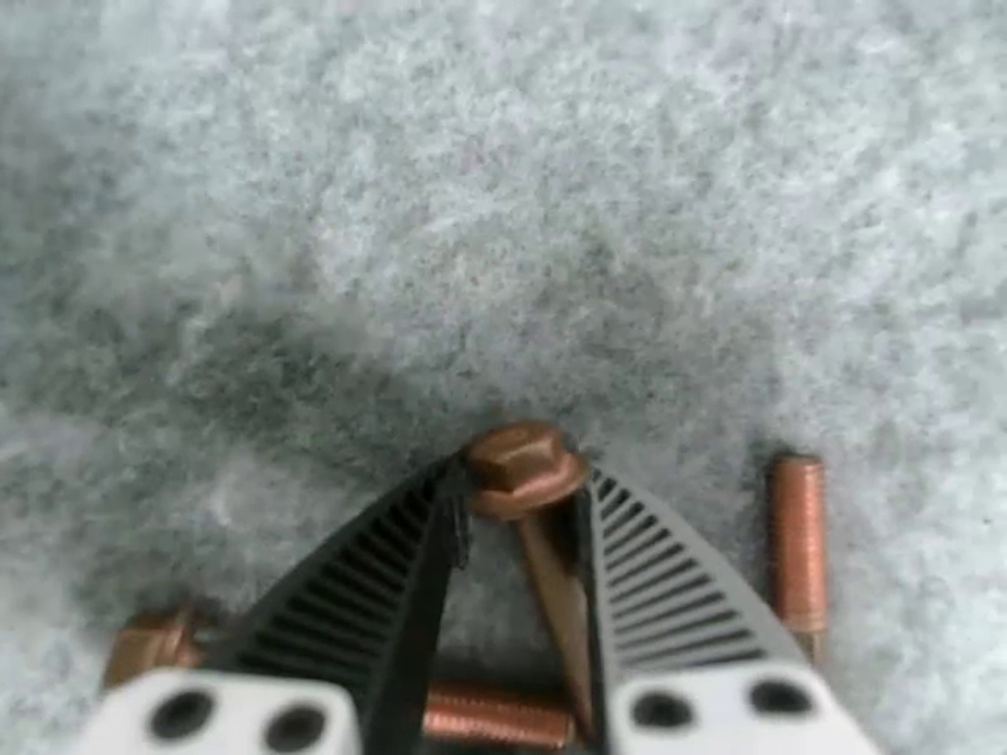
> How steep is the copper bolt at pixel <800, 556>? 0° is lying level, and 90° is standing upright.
3°
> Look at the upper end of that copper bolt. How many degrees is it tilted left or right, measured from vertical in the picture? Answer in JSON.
{"direction": "left", "degrees": 2}
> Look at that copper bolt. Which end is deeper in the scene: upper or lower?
lower
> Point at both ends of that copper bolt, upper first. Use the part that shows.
<796, 455> and <804, 663>
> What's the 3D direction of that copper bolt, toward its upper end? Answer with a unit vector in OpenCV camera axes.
[-0.07, -0.99, -0.09]
